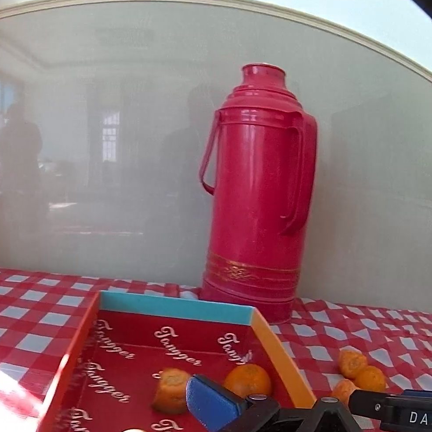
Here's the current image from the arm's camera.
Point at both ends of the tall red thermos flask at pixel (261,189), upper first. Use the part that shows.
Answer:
(260,63) and (243,315)
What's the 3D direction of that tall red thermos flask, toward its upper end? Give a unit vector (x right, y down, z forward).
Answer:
[0.10, -0.99, -0.11]
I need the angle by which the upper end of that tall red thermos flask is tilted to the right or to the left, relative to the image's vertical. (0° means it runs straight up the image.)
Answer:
4 degrees to the right
